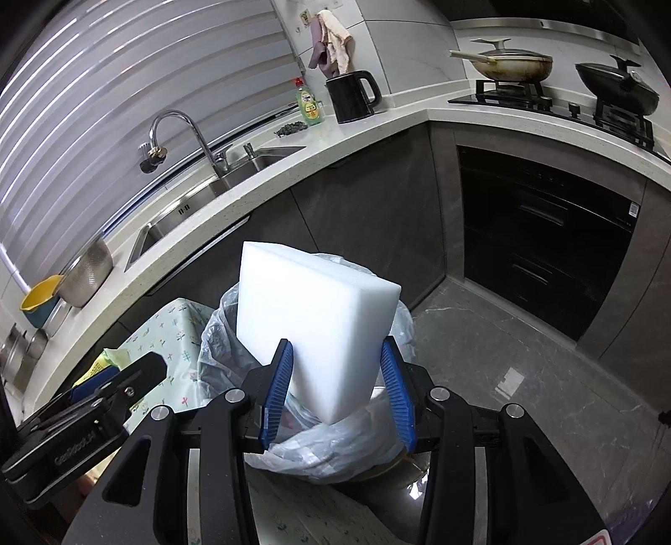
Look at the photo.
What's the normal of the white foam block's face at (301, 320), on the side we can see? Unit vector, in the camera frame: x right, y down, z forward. x=-0.67, y=-0.01, z=-0.74
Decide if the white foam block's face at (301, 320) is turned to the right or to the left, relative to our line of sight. Left.
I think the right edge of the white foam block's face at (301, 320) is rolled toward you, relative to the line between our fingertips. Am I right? Yes.
